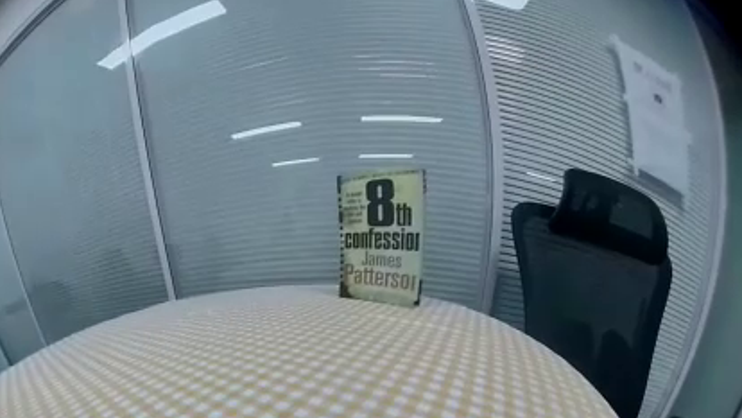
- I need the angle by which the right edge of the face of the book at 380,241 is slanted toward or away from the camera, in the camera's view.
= 26 deg toward
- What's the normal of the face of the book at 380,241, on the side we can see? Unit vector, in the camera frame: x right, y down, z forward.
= x=-0.47, y=-0.09, z=-0.88
